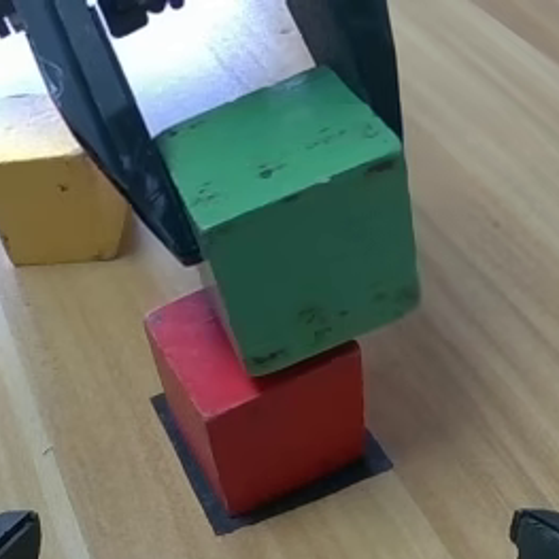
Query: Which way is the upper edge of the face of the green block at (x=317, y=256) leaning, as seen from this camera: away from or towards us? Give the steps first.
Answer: Normal (right, down, forward): x=0.30, y=0.48, z=-0.82
Result: towards
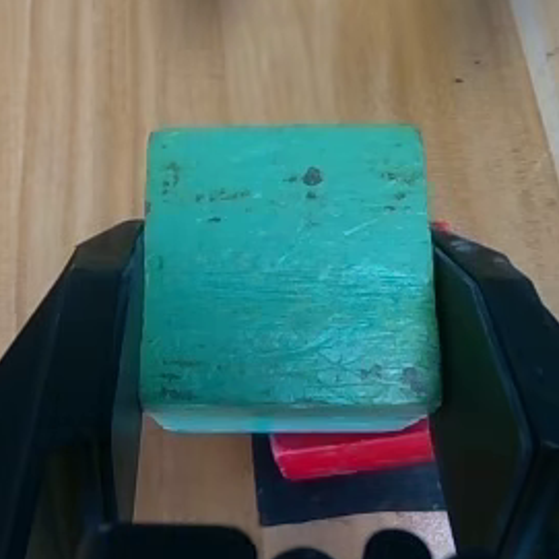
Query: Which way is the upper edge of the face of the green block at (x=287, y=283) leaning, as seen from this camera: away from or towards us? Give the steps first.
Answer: Normal (right, down, forward): x=0.00, y=-0.29, z=-0.96
Result: away
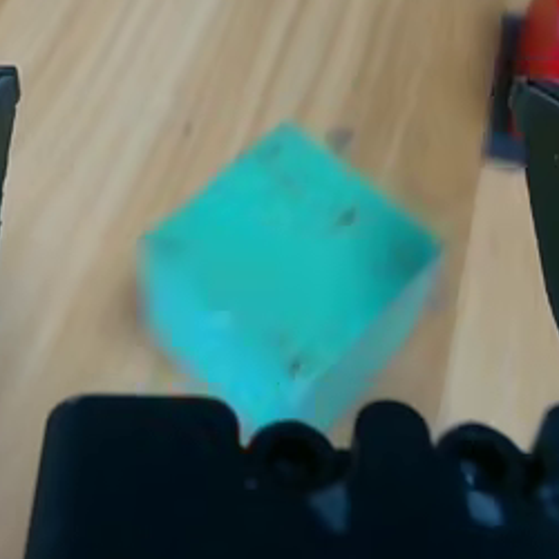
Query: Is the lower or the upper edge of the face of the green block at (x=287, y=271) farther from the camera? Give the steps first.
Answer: Normal (right, down, forward): x=0.03, y=-0.48, z=-0.88
Result: upper
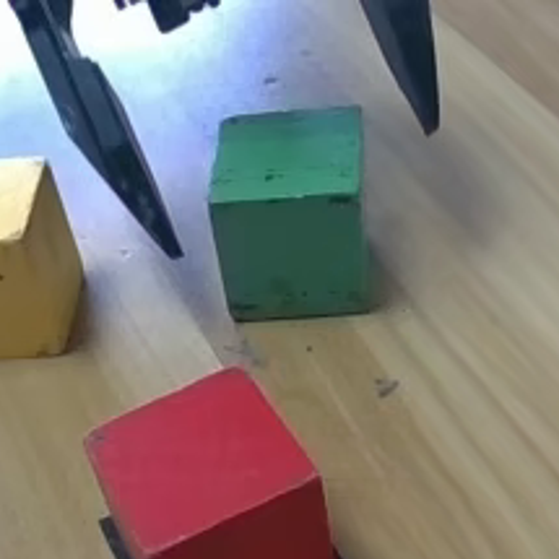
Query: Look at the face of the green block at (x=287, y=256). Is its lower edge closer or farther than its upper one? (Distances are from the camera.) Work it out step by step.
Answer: Normal (right, down, forward): x=-0.05, y=0.60, z=-0.80
Result: farther
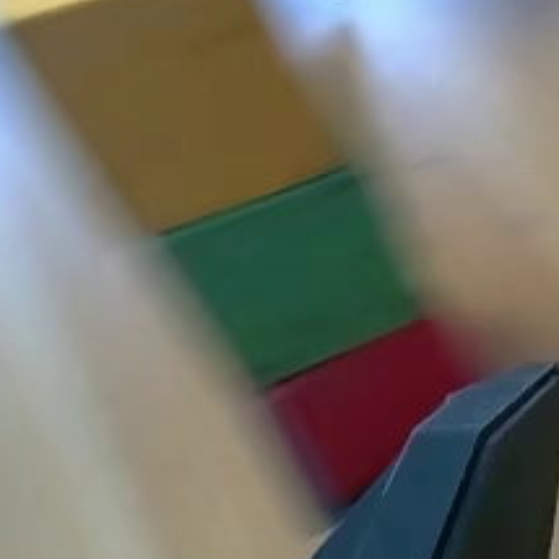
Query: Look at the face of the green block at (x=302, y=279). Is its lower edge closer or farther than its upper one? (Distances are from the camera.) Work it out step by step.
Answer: Normal (right, down, forward): x=0.18, y=0.59, z=-0.79
Result: farther
